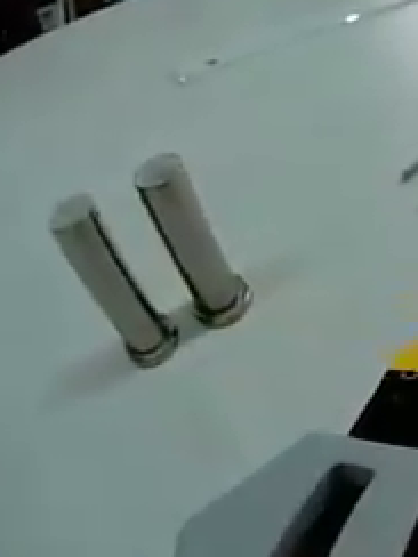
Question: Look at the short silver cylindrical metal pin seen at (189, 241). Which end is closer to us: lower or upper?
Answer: the upper end

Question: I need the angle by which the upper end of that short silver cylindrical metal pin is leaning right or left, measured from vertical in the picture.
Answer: left by 28°

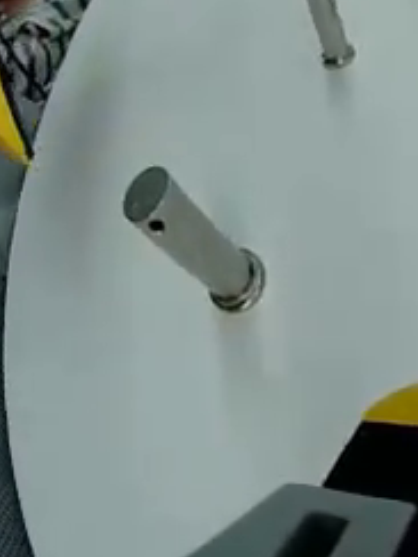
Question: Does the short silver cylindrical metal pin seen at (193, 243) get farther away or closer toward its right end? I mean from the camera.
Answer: farther away

